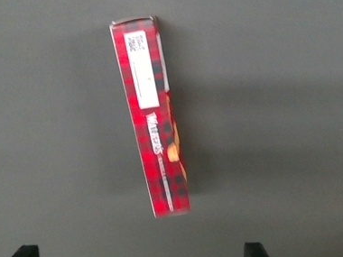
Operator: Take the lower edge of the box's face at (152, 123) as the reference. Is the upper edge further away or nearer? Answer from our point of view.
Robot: Nearer.
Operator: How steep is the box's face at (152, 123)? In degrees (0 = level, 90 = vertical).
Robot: 4°.
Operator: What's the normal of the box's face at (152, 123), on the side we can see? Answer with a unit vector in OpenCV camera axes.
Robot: x=0.03, y=0.25, z=-0.97
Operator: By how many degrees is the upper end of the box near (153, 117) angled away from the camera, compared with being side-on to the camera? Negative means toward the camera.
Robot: -13
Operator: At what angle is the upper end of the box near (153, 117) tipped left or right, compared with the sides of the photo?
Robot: Left by 12°.
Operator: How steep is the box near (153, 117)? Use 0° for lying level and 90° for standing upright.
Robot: 4°.
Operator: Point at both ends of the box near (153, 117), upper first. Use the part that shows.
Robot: (132, 18) and (173, 215)
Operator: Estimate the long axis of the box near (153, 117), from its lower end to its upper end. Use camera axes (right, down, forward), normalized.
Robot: x=-0.18, y=-0.95, z=-0.24
